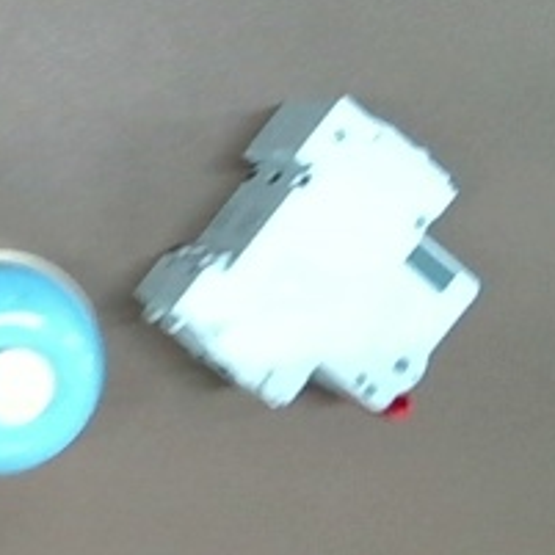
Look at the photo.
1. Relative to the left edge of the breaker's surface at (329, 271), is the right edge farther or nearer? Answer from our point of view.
Farther.
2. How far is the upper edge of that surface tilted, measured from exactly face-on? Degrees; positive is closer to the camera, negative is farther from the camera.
8
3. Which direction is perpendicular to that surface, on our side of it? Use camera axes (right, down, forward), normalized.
x=0.41, y=0.13, z=-0.90
